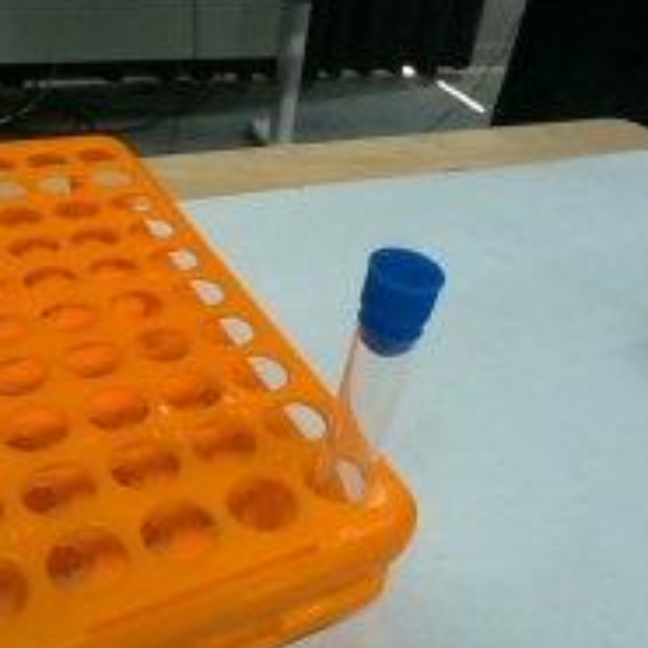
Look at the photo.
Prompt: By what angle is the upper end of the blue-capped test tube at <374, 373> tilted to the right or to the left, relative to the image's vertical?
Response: 17 deg right

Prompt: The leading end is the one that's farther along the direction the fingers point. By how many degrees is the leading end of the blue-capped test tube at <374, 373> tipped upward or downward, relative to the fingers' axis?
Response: 65 deg down

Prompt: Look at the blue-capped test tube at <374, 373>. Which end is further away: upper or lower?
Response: lower

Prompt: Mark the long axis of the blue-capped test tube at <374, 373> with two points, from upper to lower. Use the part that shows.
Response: <411, 250> and <336, 498>

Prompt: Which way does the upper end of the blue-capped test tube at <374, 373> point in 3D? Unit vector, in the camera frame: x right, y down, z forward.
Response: x=0.16, y=-0.72, z=-0.68

